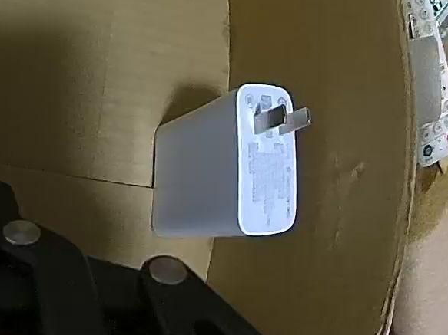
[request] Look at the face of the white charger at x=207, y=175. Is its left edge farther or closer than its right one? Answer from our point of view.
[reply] farther
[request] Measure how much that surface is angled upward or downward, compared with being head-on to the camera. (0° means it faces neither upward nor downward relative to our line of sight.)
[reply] 2 degrees down
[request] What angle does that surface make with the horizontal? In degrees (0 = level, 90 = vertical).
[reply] 82 degrees
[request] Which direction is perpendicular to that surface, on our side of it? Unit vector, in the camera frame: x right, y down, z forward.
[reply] x=-0.78, y=0.02, z=-0.62
